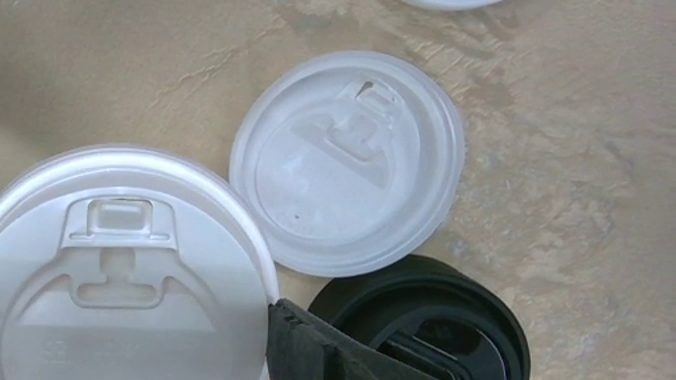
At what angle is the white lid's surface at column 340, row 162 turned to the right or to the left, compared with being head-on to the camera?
18° right

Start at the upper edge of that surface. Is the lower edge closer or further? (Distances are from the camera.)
Further

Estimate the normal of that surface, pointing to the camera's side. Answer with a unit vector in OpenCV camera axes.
x=0.30, y=0.23, z=-0.93

